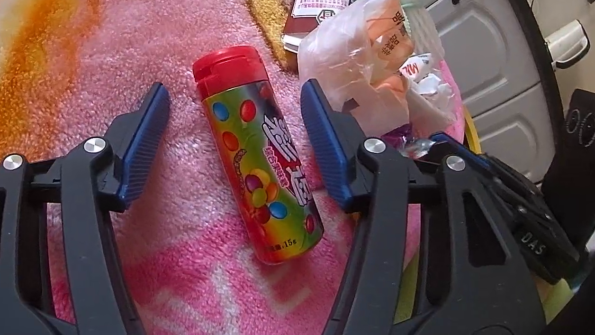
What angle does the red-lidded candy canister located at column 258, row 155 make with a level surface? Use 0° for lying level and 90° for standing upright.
0°

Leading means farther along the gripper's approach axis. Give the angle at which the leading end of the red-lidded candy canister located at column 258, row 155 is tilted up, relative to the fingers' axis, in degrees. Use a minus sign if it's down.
51

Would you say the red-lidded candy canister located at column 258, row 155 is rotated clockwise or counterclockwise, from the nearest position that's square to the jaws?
counterclockwise

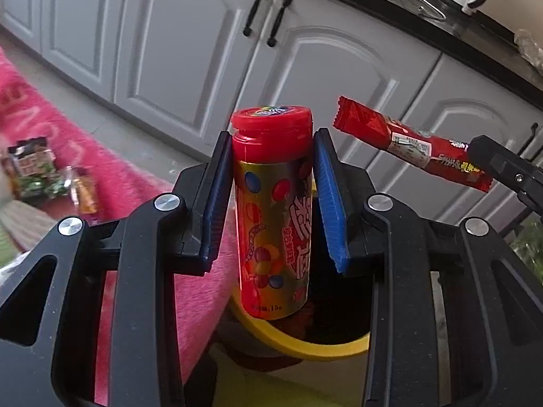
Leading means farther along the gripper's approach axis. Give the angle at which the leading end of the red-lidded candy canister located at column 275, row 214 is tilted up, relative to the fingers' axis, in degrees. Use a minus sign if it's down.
74

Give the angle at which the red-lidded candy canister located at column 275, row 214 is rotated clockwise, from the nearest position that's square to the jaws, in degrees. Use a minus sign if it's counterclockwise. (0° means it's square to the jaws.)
-1

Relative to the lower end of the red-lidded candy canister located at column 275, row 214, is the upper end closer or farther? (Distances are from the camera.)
closer

